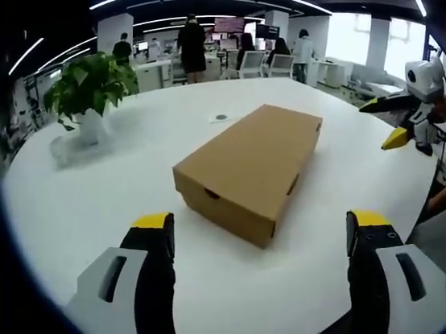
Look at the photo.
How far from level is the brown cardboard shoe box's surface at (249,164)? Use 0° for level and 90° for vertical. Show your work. Normal (right, down, forward): (-0.07, -0.75, -0.66)
Up: (-0.07, -0.75, -0.65)
Result: 0 degrees
